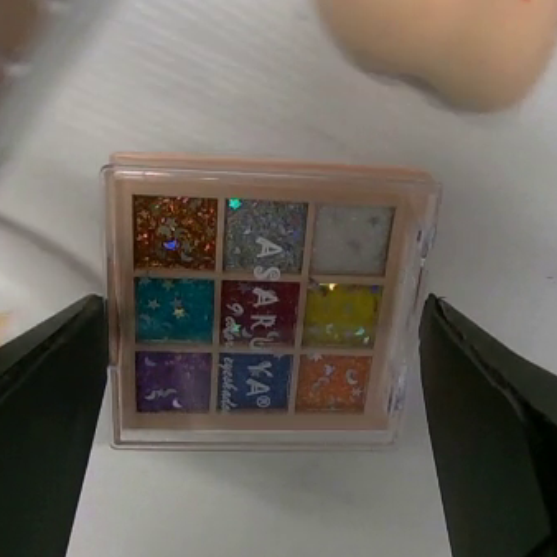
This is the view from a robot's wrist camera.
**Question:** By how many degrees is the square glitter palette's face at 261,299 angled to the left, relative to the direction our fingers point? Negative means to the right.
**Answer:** -6

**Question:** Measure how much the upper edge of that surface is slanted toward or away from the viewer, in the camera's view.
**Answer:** 25° toward

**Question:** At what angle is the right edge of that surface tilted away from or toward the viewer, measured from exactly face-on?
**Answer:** 2° away

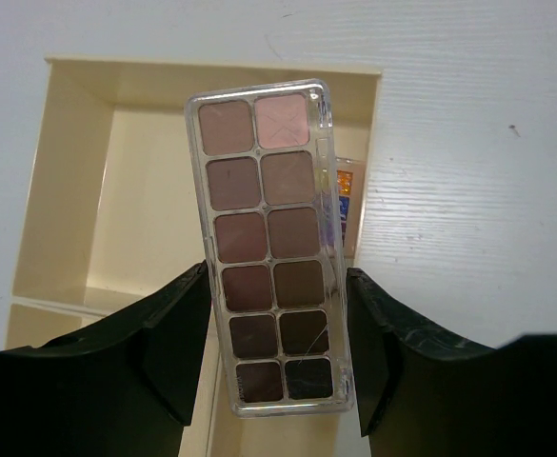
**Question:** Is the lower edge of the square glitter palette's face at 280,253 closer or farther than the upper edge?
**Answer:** farther

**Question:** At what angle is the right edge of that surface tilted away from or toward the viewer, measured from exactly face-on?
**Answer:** 5° toward

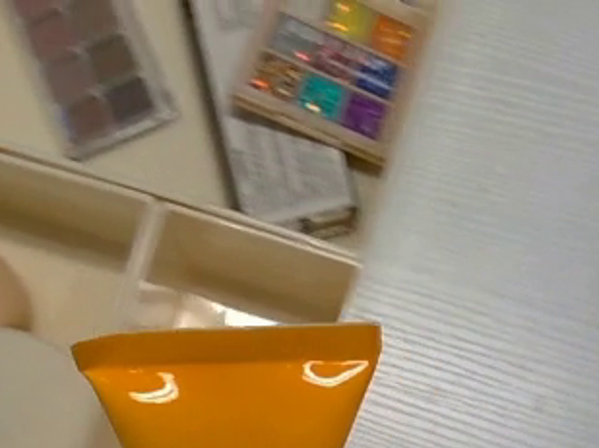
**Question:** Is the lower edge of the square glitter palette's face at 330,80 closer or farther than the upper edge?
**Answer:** closer

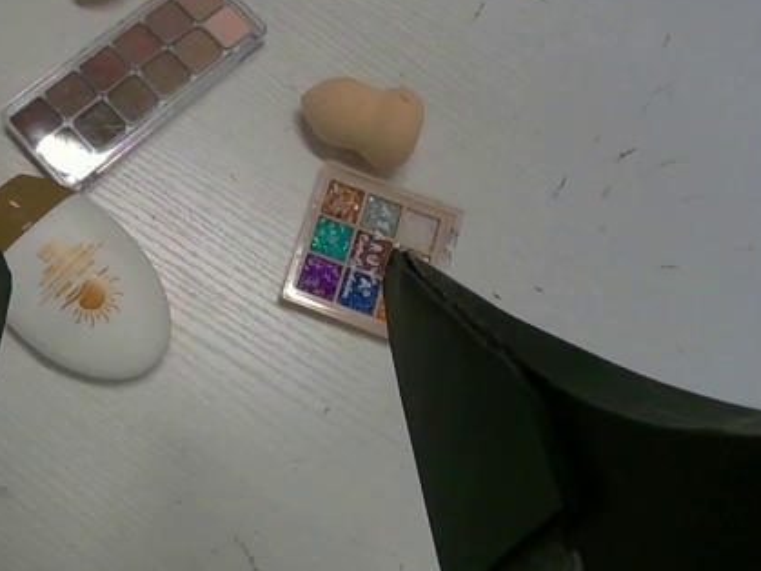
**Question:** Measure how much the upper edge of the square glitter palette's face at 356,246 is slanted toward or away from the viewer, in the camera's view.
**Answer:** 15° away

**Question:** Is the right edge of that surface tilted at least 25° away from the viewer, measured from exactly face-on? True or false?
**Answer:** false

